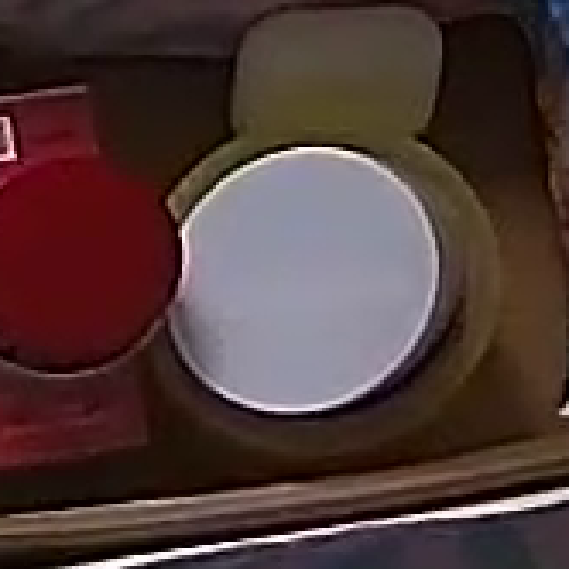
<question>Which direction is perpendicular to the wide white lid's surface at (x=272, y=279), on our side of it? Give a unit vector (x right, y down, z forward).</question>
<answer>(-0.25, -0.04, -0.97)</answer>
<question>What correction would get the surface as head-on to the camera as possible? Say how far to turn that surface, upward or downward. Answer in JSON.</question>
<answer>{"turn": "down", "degrees": 3}</answer>
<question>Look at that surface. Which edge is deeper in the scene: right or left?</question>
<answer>Left.</answer>
